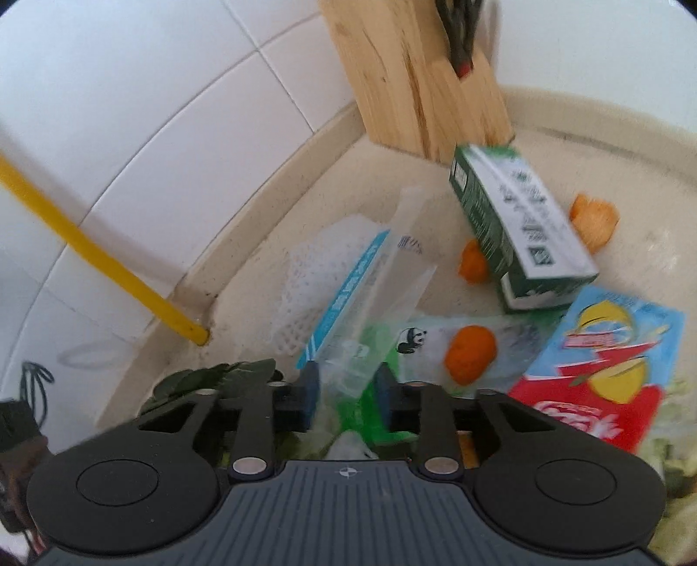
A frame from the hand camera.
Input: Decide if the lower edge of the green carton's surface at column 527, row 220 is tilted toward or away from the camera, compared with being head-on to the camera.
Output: toward the camera
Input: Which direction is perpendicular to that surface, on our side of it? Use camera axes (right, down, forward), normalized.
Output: [-0.10, -0.59, -0.80]
